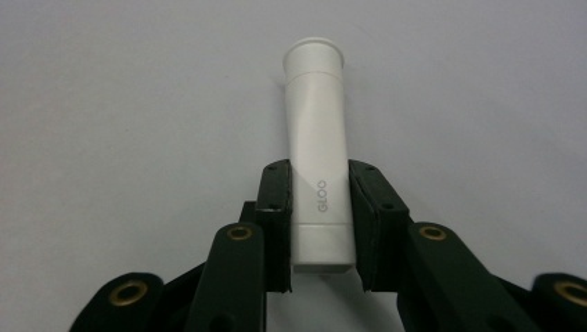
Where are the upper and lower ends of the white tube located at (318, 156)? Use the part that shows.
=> (308, 38) and (327, 272)
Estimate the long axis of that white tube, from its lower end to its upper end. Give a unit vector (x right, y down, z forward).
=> [-0.03, -0.90, 0.43]
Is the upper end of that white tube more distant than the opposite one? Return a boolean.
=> True
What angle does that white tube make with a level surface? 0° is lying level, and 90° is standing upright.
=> 3°
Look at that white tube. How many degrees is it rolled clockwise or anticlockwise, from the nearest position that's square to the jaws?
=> 3° anticlockwise
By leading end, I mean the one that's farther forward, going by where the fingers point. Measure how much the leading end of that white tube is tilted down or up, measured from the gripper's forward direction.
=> 46° up
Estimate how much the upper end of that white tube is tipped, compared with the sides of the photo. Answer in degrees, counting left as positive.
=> 4
